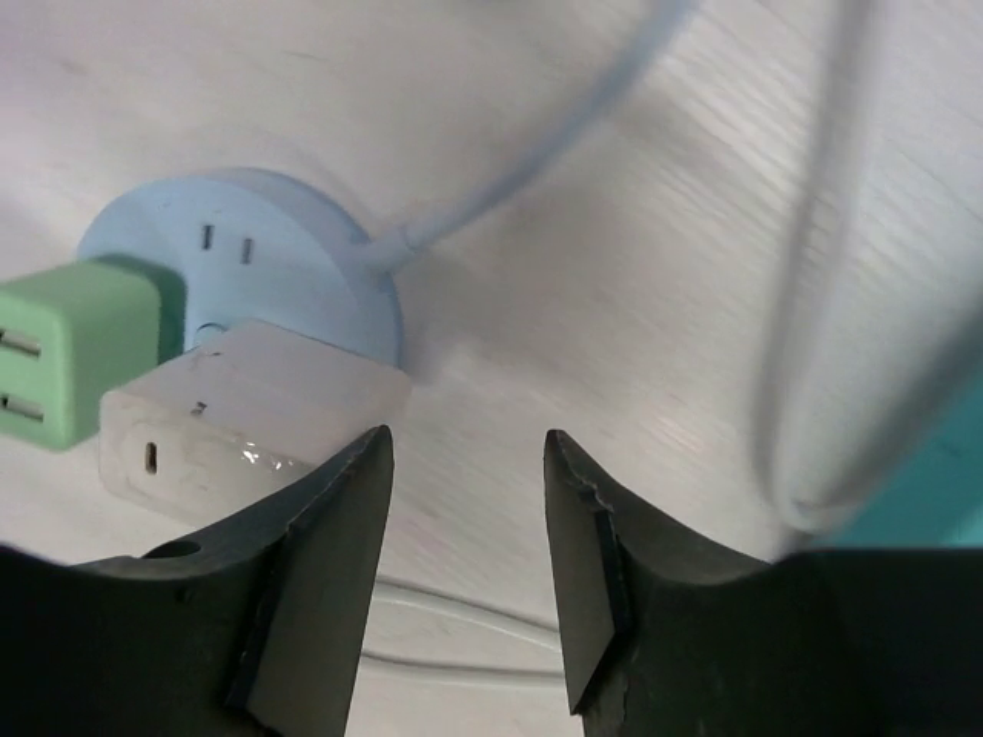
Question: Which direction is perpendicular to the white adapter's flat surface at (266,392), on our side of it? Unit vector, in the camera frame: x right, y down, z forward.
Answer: x=0.29, y=-0.84, z=-0.45

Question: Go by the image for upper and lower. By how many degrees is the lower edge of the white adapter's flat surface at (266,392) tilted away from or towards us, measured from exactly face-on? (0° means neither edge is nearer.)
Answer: 56° towards

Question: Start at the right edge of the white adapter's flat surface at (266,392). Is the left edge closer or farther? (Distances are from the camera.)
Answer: closer

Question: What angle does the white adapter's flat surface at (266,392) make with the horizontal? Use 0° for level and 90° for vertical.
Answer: 86°

